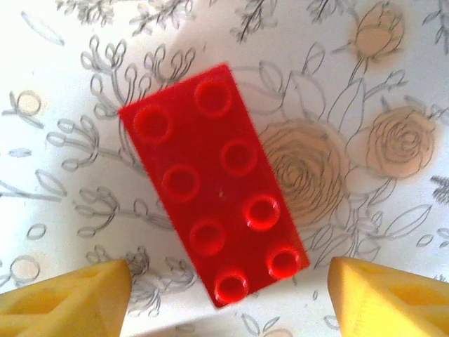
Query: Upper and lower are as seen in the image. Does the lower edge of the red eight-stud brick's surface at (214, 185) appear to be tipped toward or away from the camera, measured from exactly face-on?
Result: away
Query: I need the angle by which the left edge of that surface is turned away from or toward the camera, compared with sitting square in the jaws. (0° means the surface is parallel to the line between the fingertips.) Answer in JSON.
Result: {"direction": "toward", "degrees": 4}
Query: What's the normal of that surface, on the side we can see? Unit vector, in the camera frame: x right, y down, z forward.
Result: x=0.07, y=0.13, z=-0.99
